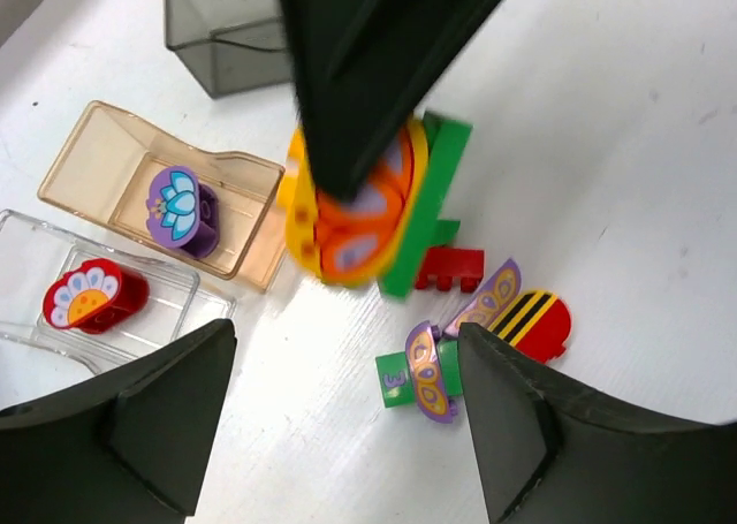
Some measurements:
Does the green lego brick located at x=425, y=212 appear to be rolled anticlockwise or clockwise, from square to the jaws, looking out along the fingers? Clockwise
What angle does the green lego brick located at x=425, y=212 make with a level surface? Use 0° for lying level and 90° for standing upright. 34°
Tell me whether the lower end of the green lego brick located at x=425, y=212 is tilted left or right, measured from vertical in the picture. Left
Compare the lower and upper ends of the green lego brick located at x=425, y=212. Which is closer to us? The upper end
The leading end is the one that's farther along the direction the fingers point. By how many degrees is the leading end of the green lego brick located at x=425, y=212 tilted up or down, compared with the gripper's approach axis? Up by 65°
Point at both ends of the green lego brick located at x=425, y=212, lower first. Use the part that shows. x=396, y=298 and x=456, y=121
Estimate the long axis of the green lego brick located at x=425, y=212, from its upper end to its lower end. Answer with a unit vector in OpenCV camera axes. (-0.26, 0.89, 0.38)
